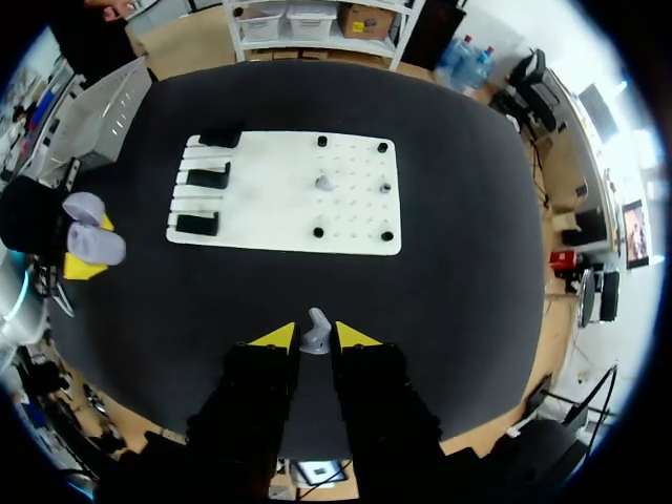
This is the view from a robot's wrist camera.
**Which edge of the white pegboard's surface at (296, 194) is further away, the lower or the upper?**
upper

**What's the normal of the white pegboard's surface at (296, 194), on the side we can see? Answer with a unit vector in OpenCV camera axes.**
x=0.12, y=-0.08, z=-0.99

